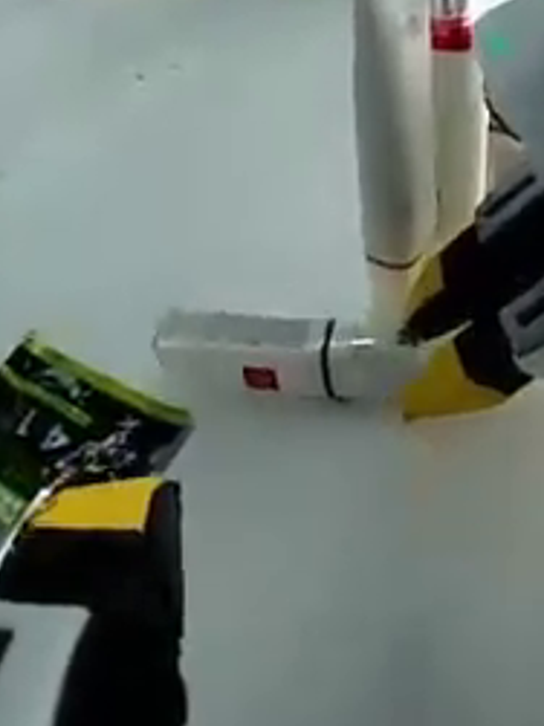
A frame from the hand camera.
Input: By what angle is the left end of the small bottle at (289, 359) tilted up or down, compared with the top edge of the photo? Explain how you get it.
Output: Ends: left (155, 337); right (425, 373)
Result: Up by 8 degrees.
